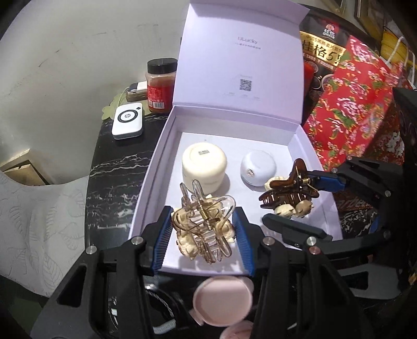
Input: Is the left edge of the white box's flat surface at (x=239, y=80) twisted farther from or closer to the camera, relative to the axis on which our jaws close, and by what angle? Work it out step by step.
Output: Normal (right, down, forward): [0.02, 0.28, -0.96]
Line between the fingertips: [1.00, 0.01, 0.05]
Result: Farther by 1°
